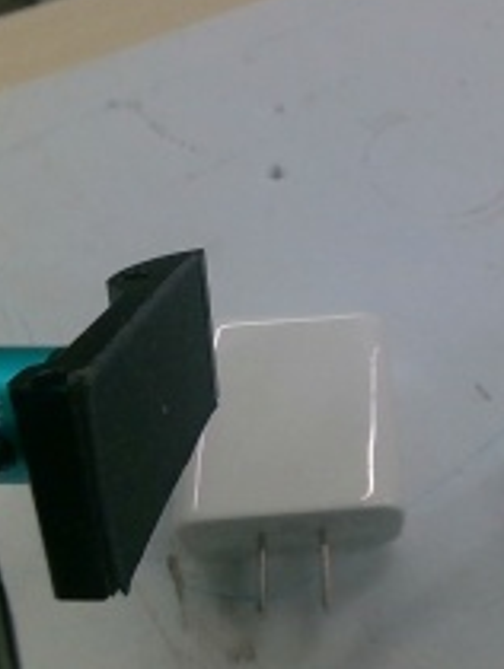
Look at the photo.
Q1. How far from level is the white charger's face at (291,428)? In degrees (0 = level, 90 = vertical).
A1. 2 degrees

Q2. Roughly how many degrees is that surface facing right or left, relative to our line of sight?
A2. Left by 3 degrees

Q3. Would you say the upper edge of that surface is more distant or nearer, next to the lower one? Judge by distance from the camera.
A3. More distant

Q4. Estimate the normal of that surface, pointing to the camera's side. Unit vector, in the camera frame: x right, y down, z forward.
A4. [-0.09, -0.55, -0.83]

